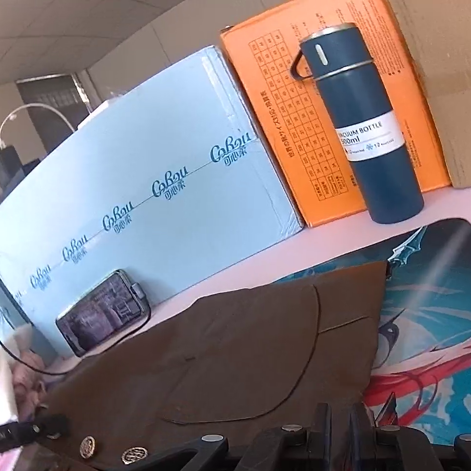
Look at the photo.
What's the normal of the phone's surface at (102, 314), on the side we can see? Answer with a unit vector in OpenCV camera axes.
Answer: x=-0.17, y=0.13, z=-0.98
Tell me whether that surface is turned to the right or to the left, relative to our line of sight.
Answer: to the left
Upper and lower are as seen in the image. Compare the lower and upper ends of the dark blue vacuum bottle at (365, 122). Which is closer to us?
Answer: the upper end
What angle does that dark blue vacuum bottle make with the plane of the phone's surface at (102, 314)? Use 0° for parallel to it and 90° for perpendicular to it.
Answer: 13°
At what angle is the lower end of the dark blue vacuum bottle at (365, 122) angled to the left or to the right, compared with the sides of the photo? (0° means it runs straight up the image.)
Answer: to the right by 22°
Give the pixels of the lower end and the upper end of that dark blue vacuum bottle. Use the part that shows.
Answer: (401, 220) and (325, 28)
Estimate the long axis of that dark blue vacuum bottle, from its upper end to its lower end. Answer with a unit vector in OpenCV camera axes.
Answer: x=0.48, y=0.83, z=0.26
